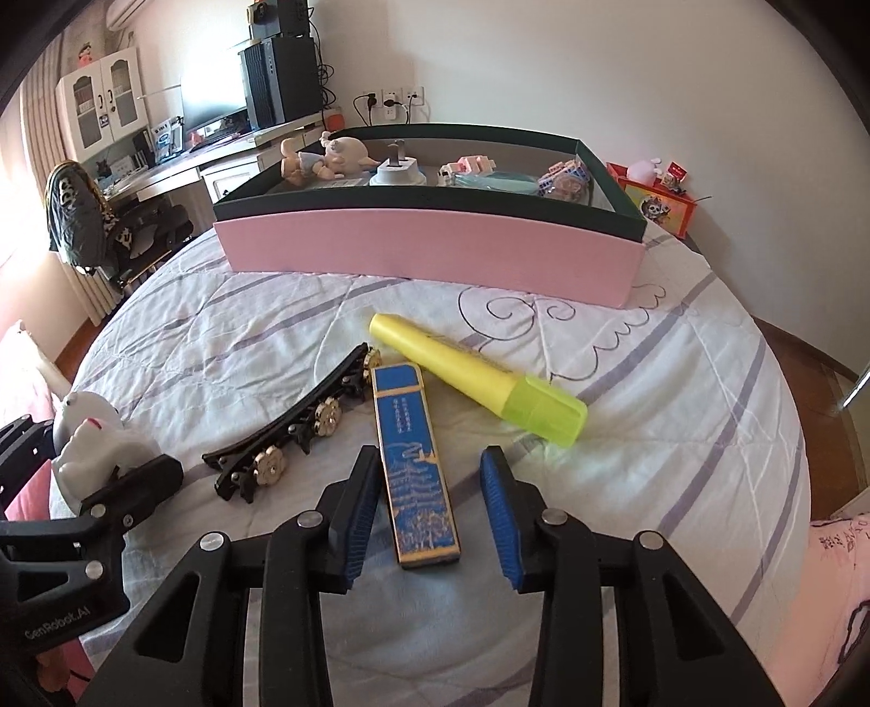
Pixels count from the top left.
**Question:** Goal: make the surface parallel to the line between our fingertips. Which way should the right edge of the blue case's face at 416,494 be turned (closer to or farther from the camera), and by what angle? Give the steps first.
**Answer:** Normal (right, down, forward): x=0.02, y=-0.69, z=-0.73
Line between the fingertips: x=1.00, y=0.00, z=0.02
Result: 0°

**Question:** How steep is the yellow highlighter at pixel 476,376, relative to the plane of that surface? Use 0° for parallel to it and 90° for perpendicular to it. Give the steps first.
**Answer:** Ends: right 580,434; left 370,320
Axis, left to right (right, down, forward): x=0.79, y=0.42, z=-0.45
Other normal: x=0.02, y=-0.69, z=-0.73
Result: 3°

